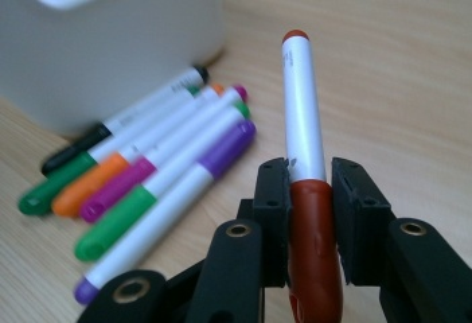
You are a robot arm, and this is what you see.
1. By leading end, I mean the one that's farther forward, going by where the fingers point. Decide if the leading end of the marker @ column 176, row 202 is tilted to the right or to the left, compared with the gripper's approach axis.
to the right
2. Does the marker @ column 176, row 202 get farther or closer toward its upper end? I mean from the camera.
farther
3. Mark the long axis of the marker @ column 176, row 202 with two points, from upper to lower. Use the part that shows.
column 253, row 124 and column 78, row 301
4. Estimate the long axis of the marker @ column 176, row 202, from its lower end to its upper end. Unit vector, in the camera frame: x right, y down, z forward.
[0.64, -0.68, 0.35]
